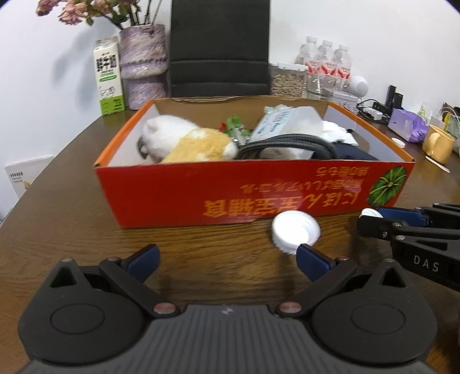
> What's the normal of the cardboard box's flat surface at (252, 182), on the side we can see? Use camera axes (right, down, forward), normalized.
x=0.11, y=0.64, z=-0.76
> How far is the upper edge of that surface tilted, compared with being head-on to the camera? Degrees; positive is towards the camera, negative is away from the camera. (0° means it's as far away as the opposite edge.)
40
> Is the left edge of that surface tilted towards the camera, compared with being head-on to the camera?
yep
